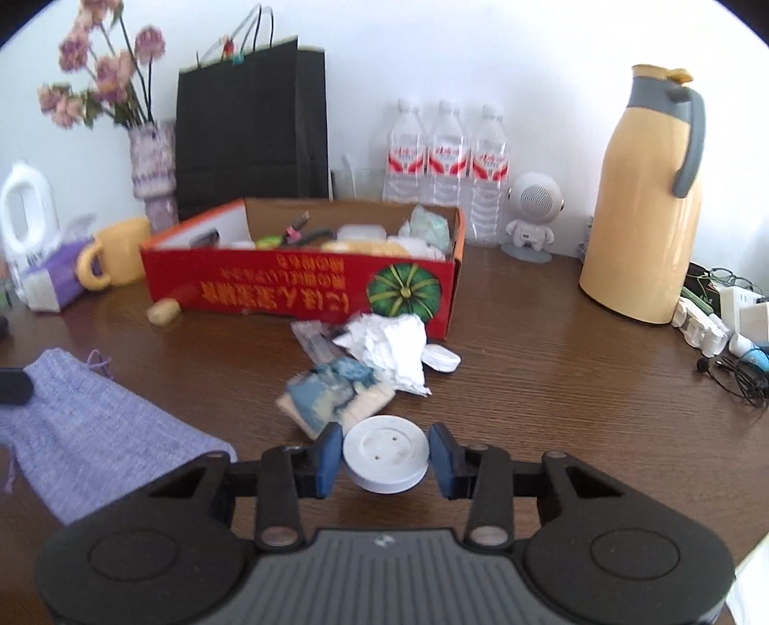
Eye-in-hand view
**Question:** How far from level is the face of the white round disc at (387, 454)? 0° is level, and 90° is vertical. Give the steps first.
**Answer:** Normal (right, down, forward): x=-0.01, y=-0.83, z=-0.56
Up: x=0.02, y=-0.88, z=-0.47
Result: 6 degrees

